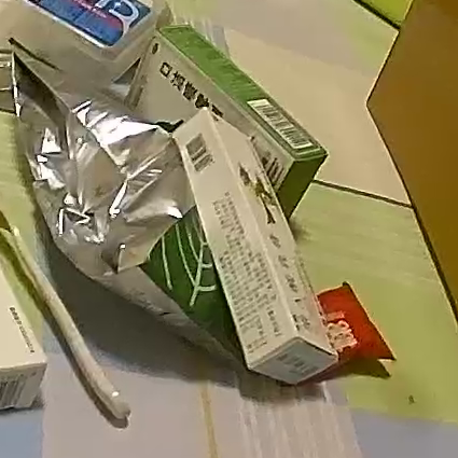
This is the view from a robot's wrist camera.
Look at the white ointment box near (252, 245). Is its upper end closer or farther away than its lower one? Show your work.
Ends: upper (204, 108); lower (292, 385)
Axis, lower to upper (right, down, forward): (-0.25, -0.80, 0.54)
Result: Farther away
